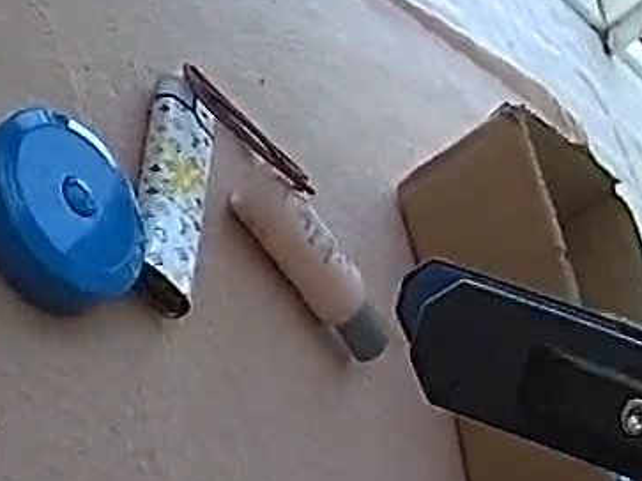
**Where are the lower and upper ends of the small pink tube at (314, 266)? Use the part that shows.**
(381, 354) and (243, 180)

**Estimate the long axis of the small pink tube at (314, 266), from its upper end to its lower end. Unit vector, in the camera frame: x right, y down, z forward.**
x=0.59, y=0.67, z=0.46

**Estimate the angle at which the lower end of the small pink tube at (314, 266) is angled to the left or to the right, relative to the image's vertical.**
38° right

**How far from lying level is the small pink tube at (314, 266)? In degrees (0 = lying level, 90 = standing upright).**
0°

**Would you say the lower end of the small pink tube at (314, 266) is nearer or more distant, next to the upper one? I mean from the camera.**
more distant

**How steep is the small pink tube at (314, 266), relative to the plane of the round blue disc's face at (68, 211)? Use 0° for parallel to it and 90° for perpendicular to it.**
1°

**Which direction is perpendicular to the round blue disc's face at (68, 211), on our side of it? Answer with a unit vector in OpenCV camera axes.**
x=0.80, y=-0.37, z=-0.46

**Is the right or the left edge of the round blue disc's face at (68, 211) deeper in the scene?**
right

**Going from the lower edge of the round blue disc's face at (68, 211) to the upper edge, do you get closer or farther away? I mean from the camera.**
farther away

